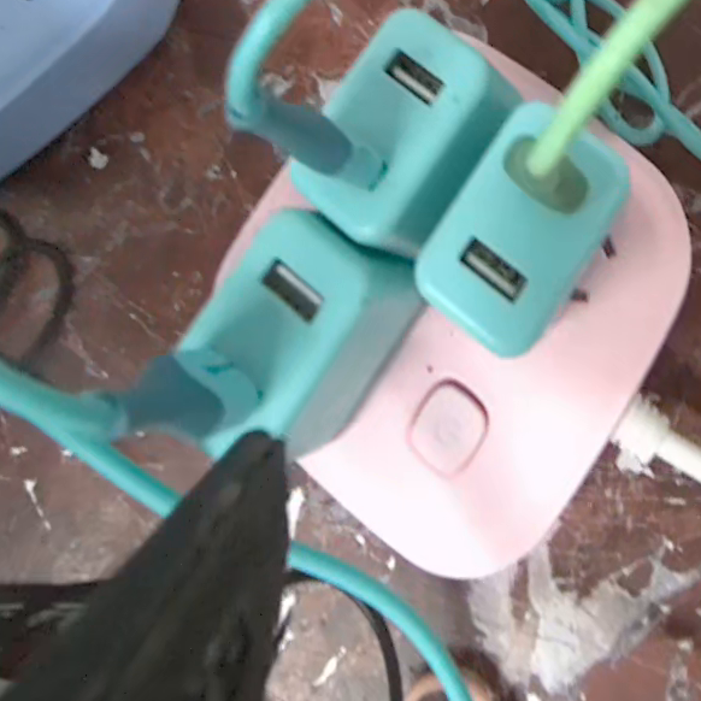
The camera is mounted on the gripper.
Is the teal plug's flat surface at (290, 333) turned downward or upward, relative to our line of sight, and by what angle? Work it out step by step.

Normal (right, down, forward): [-0.28, 0.04, -0.96]
Result: 1° down

